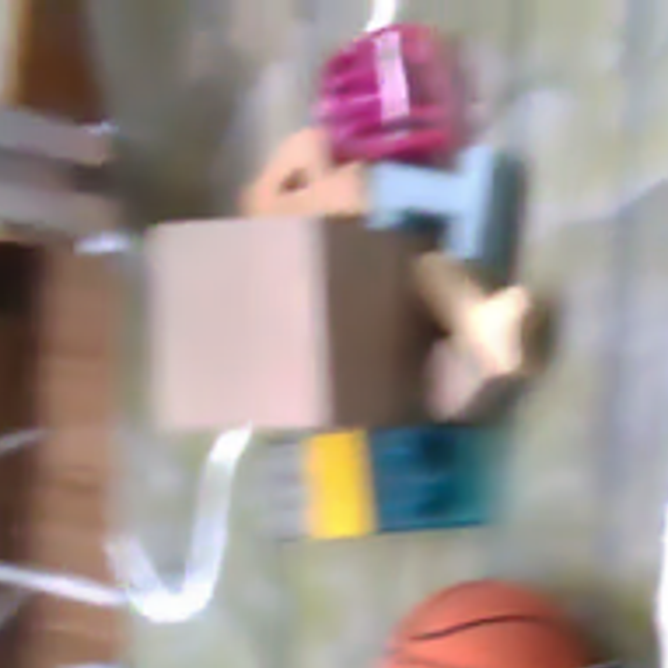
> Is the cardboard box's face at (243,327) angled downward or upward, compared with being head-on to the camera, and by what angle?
Upward by 3 degrees.
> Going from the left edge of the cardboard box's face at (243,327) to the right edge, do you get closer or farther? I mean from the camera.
Closer.
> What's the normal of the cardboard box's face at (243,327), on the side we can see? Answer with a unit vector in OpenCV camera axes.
[-0.61, -0.04, -0.79]
